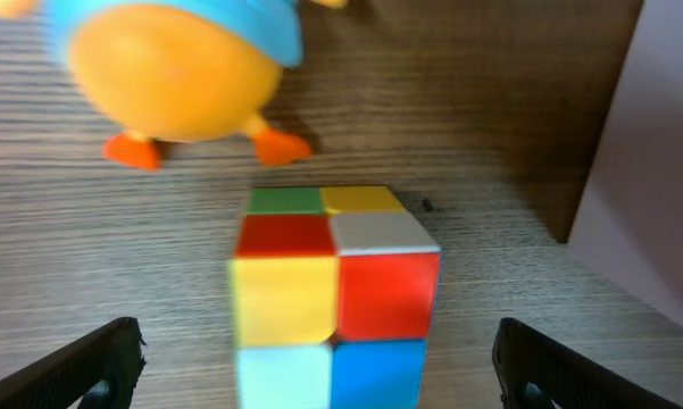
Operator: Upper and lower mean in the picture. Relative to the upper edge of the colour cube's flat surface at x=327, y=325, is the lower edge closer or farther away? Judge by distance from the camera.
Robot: Farther away.
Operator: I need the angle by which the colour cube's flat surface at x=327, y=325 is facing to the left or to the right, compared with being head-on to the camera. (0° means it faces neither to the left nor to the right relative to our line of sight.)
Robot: 6 degrees to the right.
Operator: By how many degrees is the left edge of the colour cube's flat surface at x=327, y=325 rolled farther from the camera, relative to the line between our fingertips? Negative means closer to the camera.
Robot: -4
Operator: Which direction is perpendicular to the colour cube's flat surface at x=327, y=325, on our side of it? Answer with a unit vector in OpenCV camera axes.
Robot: (0.11, 0.35, -0.93)
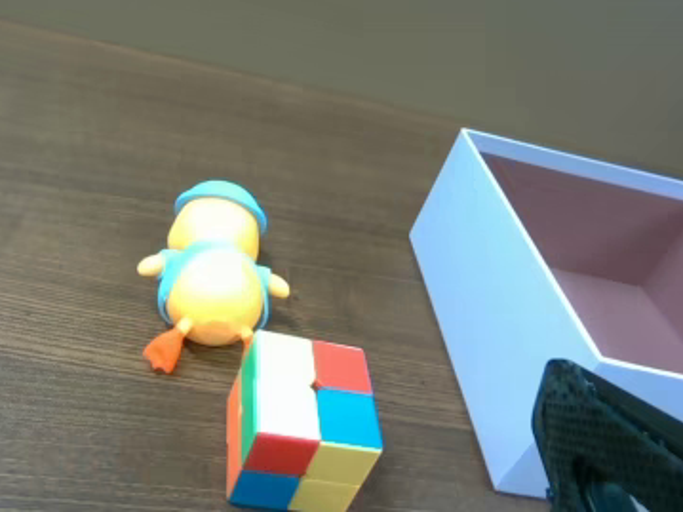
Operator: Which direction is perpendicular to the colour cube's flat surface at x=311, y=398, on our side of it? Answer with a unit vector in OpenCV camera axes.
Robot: (0.33, -0.75, -0.58)
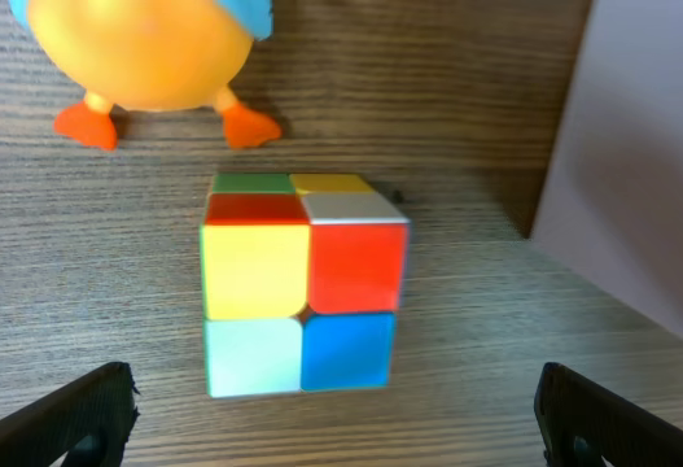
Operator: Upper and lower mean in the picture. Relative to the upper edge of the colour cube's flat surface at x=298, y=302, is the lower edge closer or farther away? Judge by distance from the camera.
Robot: Farther away.
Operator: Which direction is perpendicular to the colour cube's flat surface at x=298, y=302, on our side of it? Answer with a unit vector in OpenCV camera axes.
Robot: (0.18, 0.36, -0.91)
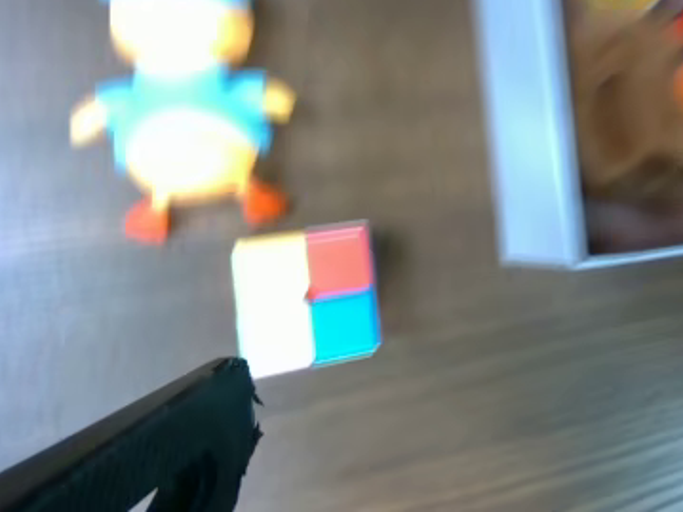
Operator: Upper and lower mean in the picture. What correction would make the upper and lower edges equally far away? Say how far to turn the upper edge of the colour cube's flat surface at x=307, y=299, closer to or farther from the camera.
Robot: Turn it 5 degrees farther from the camera.
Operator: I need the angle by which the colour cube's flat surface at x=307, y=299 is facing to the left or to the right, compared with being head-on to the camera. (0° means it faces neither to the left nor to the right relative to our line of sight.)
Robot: 1 degree to the right.
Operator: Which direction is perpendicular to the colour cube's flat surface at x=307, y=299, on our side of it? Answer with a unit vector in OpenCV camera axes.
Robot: (0.06, 0.02, -1.00)
